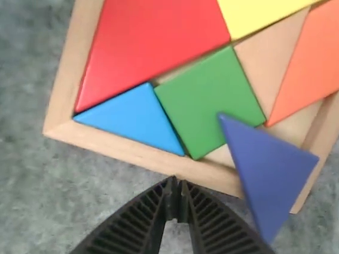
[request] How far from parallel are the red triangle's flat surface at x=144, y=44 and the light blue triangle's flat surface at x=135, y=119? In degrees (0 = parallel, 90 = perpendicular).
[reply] 1 degree.
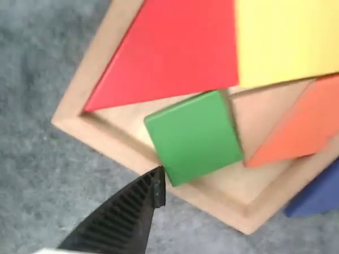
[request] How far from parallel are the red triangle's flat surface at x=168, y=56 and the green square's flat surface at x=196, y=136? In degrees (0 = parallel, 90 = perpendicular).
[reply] 1 degree.
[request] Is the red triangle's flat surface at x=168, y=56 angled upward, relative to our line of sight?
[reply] Nope.
